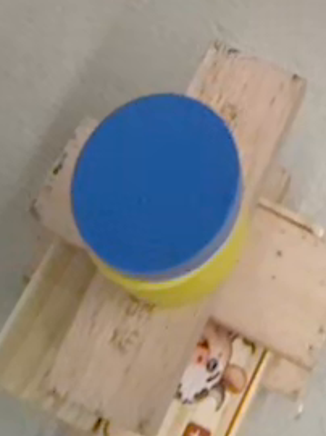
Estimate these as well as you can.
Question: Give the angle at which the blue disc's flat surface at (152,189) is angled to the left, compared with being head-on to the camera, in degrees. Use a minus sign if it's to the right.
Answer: 7

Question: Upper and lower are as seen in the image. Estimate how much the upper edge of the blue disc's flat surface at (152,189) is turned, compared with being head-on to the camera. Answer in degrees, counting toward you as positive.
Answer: -8

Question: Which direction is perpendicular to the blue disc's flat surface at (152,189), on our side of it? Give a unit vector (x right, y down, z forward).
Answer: [-0.11, -0.11, -0.99]

